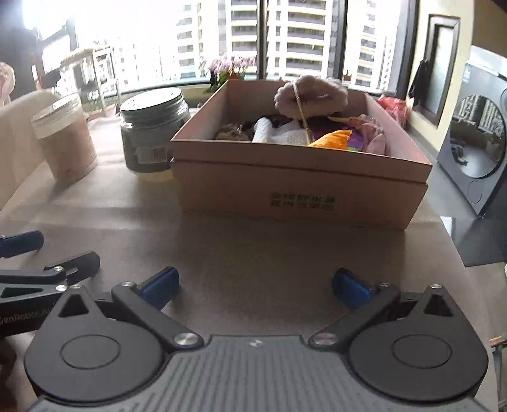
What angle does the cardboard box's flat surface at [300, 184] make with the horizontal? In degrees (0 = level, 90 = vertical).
90°
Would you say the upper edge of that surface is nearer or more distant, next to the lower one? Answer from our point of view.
nearer
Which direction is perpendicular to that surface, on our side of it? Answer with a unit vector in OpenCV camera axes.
[-0.12, 0.68, -0.73]
